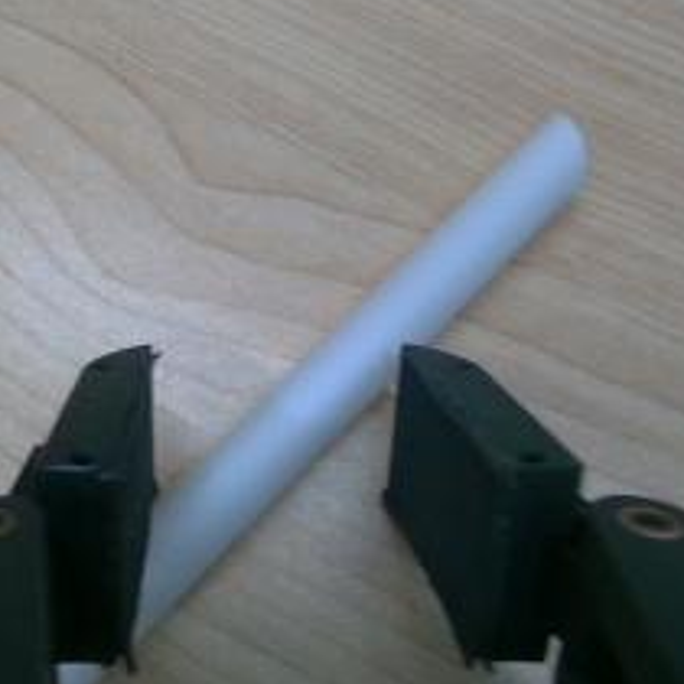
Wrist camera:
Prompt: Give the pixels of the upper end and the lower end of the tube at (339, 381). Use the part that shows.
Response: (583, 130) and (114, 610)

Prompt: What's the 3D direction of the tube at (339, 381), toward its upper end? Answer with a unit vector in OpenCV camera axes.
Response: [0.67, -0.69, 0.28]

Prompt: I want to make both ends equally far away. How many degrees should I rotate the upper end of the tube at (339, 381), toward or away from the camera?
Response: turn it toward the camera by 17°

